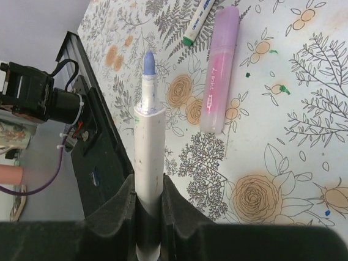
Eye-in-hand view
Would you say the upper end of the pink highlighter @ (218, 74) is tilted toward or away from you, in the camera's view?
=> Away
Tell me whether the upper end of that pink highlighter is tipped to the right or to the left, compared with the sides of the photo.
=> Right
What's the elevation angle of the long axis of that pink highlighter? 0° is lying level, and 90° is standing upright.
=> 2 degrees
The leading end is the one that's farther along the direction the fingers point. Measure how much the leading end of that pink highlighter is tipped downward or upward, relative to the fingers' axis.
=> 39 degrees up
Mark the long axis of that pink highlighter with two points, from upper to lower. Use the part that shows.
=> (228, 6) and (210, 133)
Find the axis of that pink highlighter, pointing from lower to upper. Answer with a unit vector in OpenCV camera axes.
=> x=0.15, y=-0.98, z=0.11
